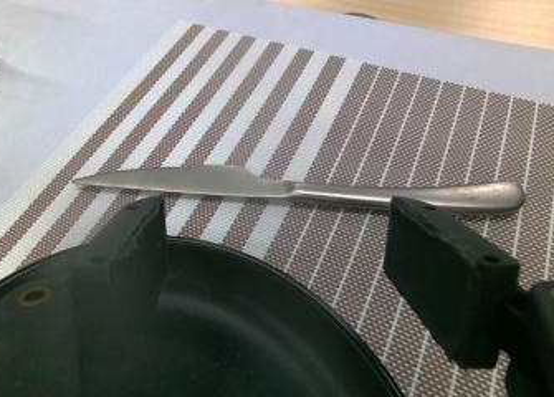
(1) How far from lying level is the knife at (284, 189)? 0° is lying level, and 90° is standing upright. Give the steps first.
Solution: Ends: right (523, 206); left (73, 173)
Axis, left to right (right, down, forward): x=0.99, y=0.08, z=-0.10
Up: x=-0.04, y=-0.52, z=-0.85
Result: 0°
